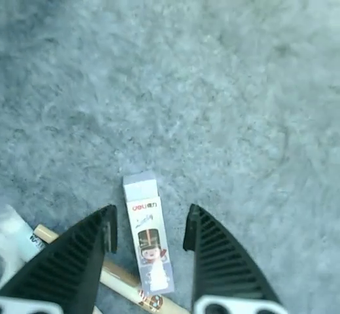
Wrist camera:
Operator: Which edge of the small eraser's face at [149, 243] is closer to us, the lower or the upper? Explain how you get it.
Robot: Normal (right, down, forward): x=0.20, y=0.25, z=-0.95
Result: upper
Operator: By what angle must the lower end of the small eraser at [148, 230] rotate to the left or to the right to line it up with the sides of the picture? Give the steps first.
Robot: Ends: lower [161, 294]; upper [136, 174]
Result: turn it 12 degrees left
